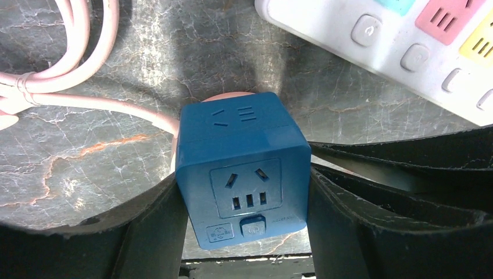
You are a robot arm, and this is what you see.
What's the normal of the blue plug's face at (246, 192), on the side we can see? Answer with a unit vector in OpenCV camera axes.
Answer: [0.14, 0.48, -0.87]
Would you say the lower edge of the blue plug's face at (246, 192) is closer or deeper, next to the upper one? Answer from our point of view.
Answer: deeper
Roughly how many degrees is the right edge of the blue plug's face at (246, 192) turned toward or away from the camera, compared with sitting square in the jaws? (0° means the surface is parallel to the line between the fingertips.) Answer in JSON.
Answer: {"direction": "away", "degrees": 9}
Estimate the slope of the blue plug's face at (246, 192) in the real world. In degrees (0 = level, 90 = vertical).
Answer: 4°
